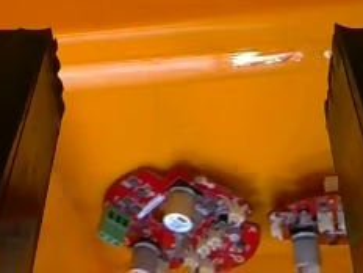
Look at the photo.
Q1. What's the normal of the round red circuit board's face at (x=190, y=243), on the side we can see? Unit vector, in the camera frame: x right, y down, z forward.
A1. x=-0.19, y=0.79, z=-0.58

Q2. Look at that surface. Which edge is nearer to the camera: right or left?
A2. Right.

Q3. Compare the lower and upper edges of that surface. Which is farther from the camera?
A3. Lower.

